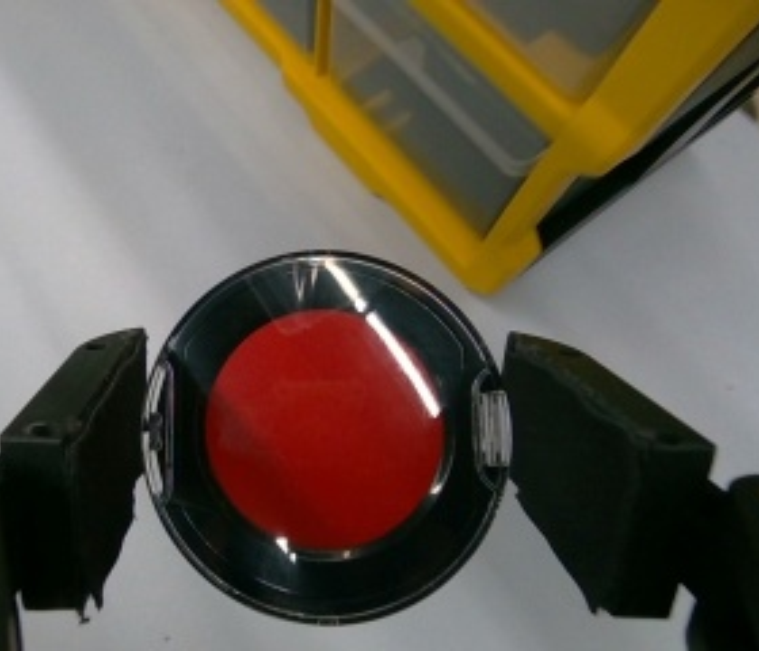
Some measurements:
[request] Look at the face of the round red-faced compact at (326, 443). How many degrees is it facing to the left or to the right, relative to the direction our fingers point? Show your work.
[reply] Normal (right, down, forward): (0.16, -0.17, -0.97)
Fingers: (-0.19, -0.31, 0.93)
Result: 3 deg to the left
